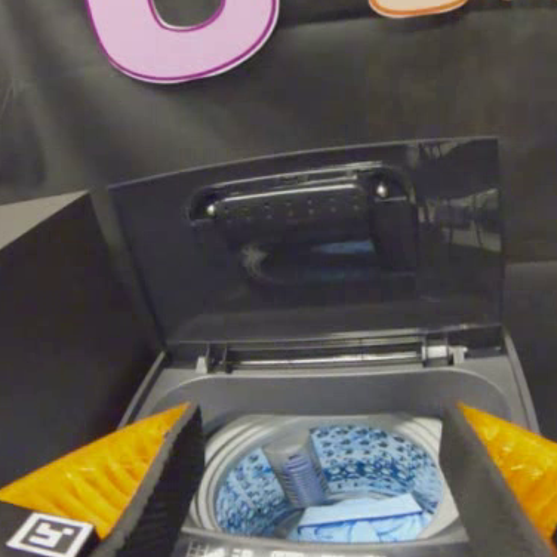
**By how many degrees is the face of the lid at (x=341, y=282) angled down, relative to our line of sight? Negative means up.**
31

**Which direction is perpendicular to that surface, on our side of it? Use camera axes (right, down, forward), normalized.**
(-0.20, 0.50, -0.84)

